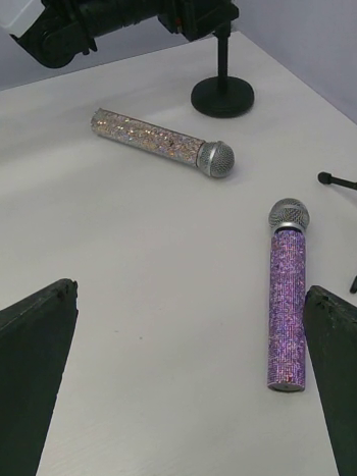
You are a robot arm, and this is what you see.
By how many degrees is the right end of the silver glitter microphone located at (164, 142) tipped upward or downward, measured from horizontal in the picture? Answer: 18° downward.
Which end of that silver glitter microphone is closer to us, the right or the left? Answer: The right end.
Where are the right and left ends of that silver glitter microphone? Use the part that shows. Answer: (233, 165) and (92, 119)
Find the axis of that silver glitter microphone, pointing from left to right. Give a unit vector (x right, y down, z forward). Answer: [0.87, 0.36, -0.35]
